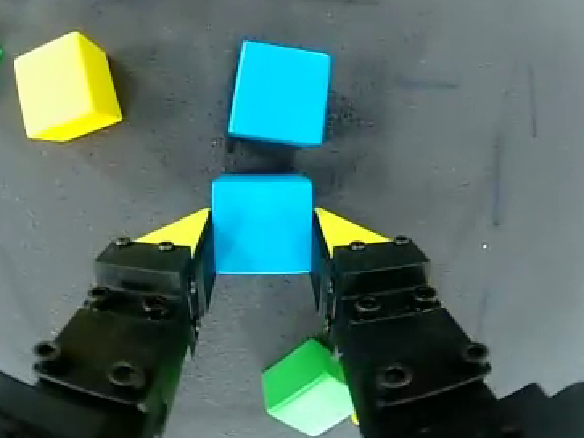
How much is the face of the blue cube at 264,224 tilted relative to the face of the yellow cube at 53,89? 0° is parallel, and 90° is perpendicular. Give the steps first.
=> Normal (right, down, forward): (0.13, 0.13, -0.98)
Other normal: (0.15, 0.21, -0.97)
Result: 5 degrees.
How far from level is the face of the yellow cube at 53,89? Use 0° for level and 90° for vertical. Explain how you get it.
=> Normal (right, down, forward): (0.15, 0.21, -0.97)
Up: (0.16, 0.20, -0.97)
Result: 1 degree.
